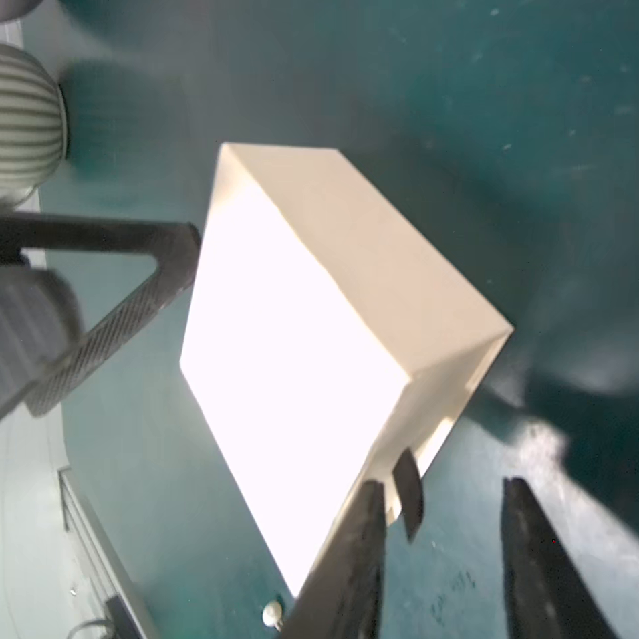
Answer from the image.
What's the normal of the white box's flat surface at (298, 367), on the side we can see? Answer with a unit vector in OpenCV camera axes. x=-0.80, y=0.19, z=-0.57
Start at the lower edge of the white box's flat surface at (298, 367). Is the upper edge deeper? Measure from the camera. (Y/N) N
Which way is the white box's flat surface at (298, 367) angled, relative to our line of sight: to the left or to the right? left
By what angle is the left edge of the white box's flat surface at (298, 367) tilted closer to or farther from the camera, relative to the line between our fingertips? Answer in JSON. {"direction": "farther", "degrees": 40}
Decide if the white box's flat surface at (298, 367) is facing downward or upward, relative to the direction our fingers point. up
